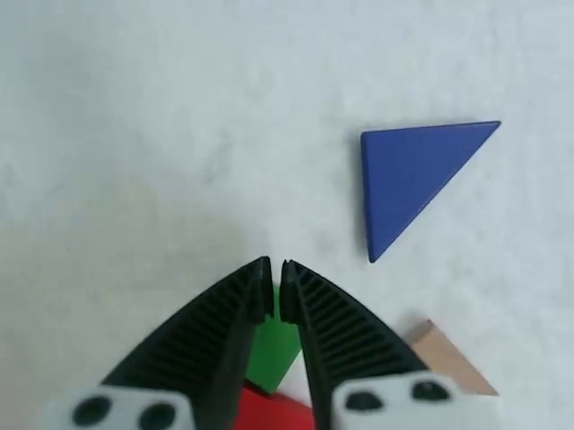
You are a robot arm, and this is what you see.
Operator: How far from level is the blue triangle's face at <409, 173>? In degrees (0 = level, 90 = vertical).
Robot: 1 degree
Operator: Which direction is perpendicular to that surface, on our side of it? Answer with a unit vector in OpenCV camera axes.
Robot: (-0.09, 0.05, -0.99)
